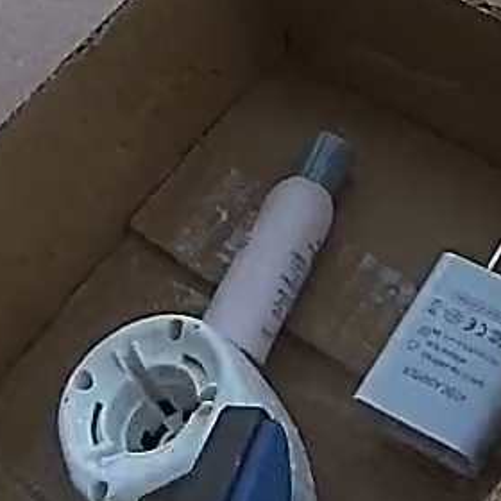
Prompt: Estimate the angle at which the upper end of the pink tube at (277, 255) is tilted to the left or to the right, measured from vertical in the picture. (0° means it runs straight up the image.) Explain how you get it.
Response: Ends: upper (323, 160); lower (231, 350)
Result: 26 degrees right

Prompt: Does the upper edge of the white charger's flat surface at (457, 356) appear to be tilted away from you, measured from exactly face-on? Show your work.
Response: Normal (right, down, forward): (-0.27, -0.47, -0.84)
Result: Yes

